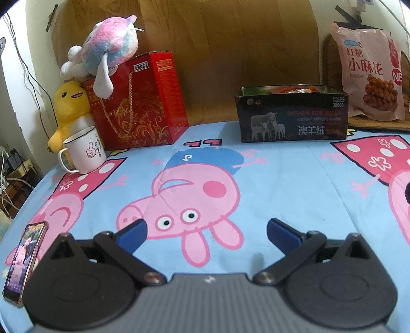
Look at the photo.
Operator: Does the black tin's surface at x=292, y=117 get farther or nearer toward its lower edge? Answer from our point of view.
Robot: Farther.
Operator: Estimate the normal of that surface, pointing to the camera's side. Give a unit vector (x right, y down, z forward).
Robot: x=-0.23, y=0.50, z=-0.83
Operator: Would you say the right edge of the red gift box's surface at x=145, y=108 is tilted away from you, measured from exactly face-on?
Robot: No.
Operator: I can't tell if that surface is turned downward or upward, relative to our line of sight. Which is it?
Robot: Downward.
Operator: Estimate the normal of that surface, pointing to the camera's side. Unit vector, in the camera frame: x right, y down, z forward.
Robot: x=-0.25, y=0.53, z=-0.81
